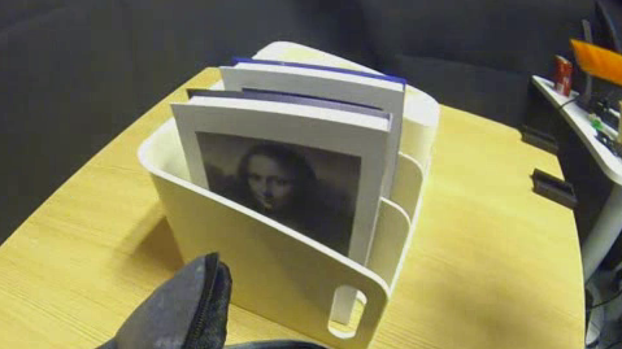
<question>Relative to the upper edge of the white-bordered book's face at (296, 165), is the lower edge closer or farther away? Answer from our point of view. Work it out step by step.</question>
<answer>Normal (right, down, forward): x=-0.34, y=0.51, z=-0.79
Result: farther away</answer>
